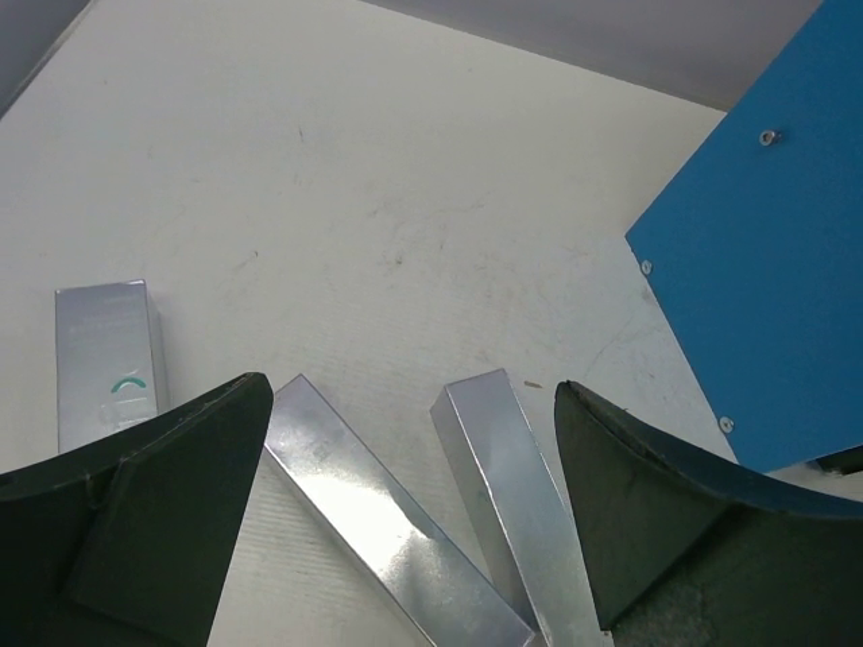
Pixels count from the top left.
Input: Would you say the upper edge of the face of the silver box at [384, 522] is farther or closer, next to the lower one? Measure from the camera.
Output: Farther
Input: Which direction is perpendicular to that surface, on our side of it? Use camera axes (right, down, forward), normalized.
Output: x=0.21, y=-0.48, z=-0.85
